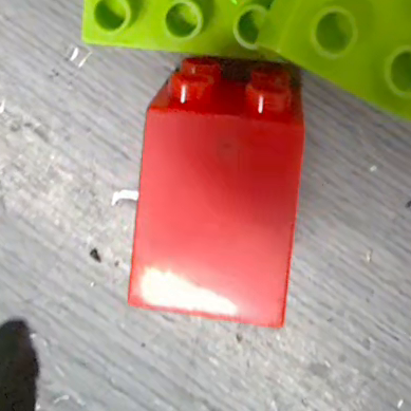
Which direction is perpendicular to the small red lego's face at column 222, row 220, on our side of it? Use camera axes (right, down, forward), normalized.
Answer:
x=-0.12, y=0.38, z=-0.92
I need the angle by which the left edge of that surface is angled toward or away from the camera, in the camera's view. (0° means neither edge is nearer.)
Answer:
away by 6 degrees
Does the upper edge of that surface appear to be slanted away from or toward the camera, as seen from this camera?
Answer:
toward
